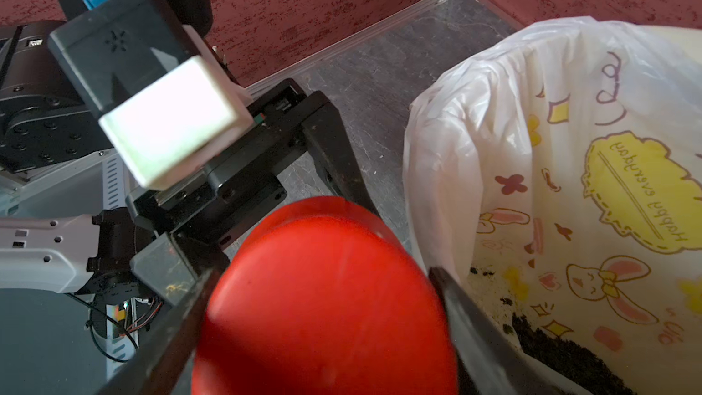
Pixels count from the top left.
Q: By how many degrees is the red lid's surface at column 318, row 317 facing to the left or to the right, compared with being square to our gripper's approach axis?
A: 2 deg to the left
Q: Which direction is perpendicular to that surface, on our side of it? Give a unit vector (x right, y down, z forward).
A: x=0.07, y=0.03, z=-1.00
